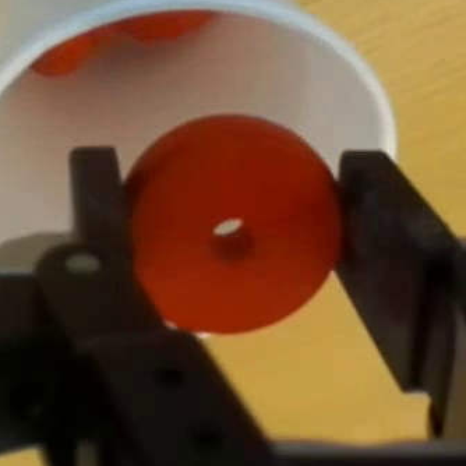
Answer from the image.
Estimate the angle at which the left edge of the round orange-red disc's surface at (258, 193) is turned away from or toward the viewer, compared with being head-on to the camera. 14° toward the viewer.
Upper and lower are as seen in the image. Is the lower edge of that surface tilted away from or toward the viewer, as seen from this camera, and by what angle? 22° away from the viewer.
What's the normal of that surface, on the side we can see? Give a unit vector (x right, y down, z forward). (0.20, 0.40, -0.89)
